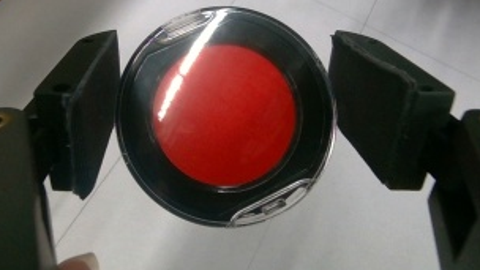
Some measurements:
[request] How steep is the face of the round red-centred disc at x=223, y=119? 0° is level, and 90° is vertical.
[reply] 14 degrees
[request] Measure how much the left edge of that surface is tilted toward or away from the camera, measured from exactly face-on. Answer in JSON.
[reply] {"direction": "toward", "degrees": 6}
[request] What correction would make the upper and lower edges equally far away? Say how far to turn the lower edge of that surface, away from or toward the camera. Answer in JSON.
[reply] {"turn": "away", "degrees": 6}
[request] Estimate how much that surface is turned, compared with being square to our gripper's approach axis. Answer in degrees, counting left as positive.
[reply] -2
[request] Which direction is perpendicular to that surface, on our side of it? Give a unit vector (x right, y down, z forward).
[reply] (0.14, -0.07, -0.99)
